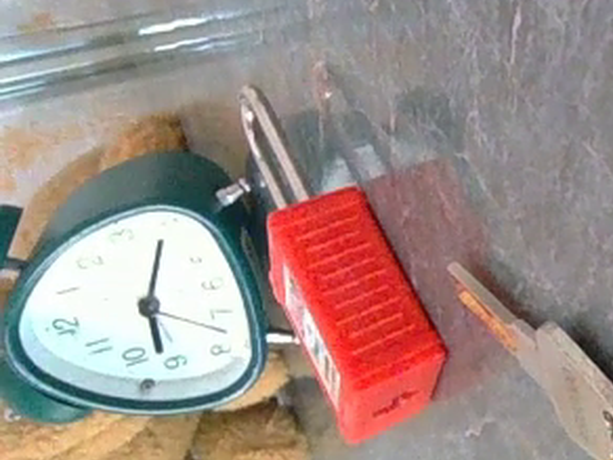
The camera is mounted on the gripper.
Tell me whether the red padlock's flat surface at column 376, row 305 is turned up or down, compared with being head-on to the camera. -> up
